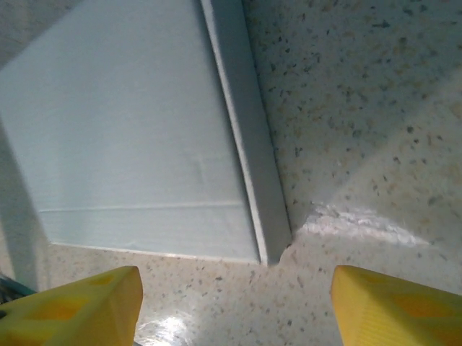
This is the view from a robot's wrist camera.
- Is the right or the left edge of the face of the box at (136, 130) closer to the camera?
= the right edge
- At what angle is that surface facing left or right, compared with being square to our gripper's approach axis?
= 30° left
